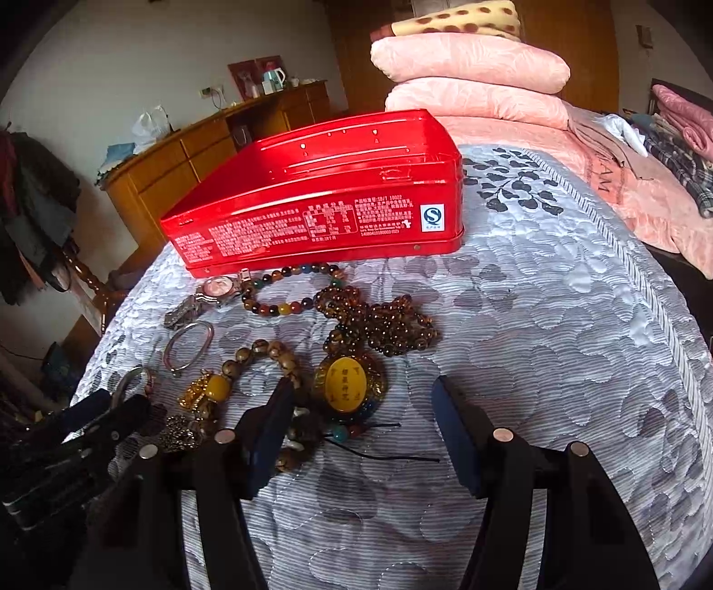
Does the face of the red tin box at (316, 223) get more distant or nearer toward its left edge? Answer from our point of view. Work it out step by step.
Normal (right, down, forward): (-0.12, 0.71, -0.69)
Result: more distant
